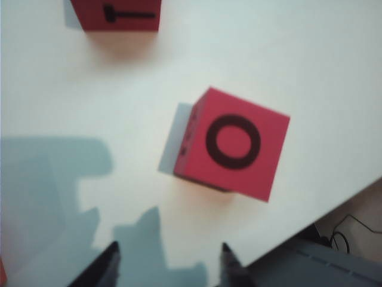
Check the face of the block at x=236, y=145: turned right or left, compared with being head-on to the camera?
right
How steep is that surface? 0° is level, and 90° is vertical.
1 deg
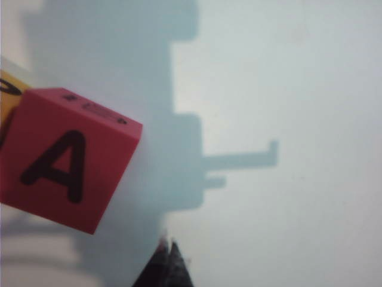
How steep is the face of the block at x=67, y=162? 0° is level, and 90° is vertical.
1 deg
